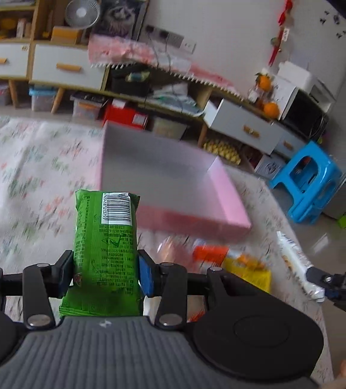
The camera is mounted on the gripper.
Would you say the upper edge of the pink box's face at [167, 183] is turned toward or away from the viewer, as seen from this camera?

away from the viewer

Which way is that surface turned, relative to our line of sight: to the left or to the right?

to the right

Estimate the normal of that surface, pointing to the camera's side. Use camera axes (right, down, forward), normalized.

(0.43, -0.68, -0.60)

